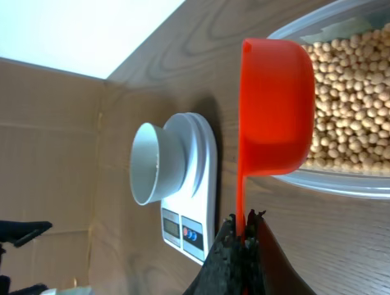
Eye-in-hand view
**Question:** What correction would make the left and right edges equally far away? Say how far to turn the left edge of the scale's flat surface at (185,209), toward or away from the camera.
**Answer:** Turn it 64° toward the camera

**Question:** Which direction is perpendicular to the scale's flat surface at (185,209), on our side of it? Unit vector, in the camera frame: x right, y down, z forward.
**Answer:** [-0.87, 0.05, -0.49]

